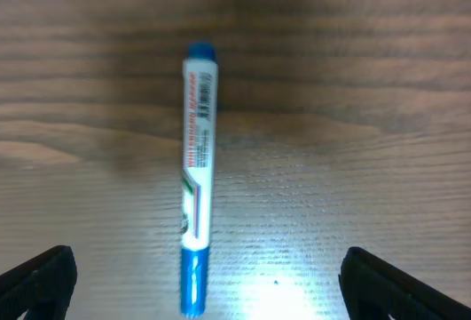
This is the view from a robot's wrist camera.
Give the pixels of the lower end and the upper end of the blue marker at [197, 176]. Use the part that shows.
[192, 317] and [203, 43]
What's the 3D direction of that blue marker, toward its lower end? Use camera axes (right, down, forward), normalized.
x=-0.06, y=0.99, z=0.15
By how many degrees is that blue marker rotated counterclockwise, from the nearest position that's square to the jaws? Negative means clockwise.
-2
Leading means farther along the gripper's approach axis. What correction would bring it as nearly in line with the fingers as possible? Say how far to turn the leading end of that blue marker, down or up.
Turn it 73 degrees down
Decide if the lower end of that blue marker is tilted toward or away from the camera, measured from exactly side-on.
Away from the camera
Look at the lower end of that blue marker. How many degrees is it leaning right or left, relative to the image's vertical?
2 degrees left
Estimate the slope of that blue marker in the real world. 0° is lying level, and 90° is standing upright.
1 degree
